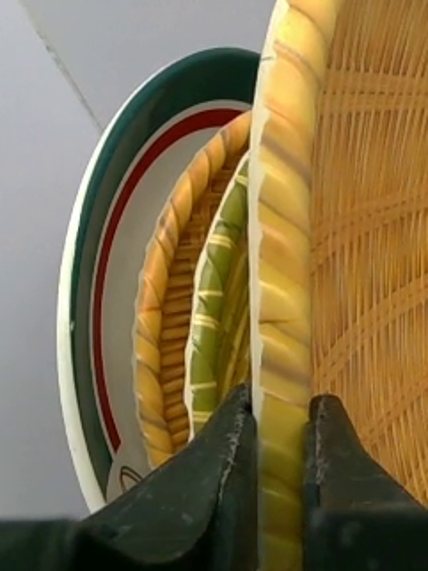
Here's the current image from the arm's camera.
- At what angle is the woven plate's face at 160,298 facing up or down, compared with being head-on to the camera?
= Up by 9 deg.
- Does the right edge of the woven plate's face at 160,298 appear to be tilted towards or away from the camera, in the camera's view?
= Away from the camera.
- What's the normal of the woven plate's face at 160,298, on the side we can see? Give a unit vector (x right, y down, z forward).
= [0.27, -0.18, -0.95]
